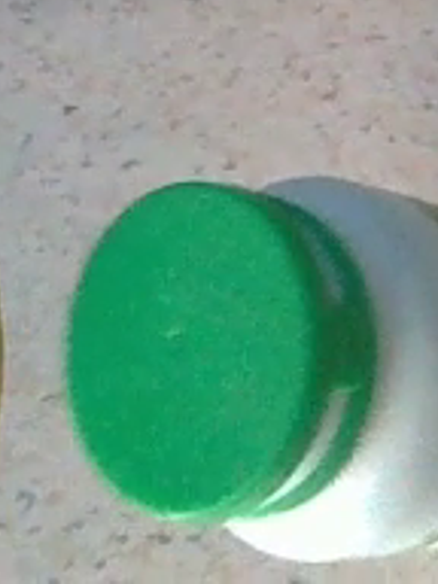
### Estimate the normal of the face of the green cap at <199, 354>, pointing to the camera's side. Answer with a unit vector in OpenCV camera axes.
x=-0.58, y=-0.10, z=-0.81

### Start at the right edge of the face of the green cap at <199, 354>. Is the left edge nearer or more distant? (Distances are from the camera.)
More distant

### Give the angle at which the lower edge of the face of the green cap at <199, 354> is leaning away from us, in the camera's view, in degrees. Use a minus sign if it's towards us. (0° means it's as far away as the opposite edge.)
-5

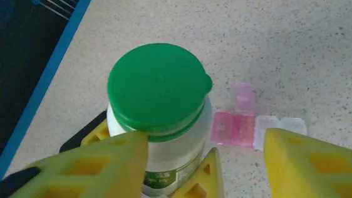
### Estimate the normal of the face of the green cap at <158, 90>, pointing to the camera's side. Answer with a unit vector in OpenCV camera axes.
x=-0.02, y=-0.41, z=-0.91

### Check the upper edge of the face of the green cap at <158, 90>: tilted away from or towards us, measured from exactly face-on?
Away

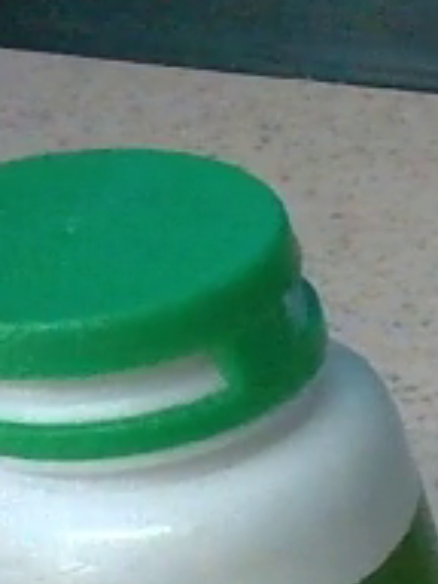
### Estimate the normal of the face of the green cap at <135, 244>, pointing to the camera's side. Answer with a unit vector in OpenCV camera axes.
x=-0.24, y=-0.85, z=-0.47

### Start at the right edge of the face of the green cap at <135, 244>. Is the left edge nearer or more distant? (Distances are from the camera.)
More distant

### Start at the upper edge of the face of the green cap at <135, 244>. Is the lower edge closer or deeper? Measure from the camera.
Closer

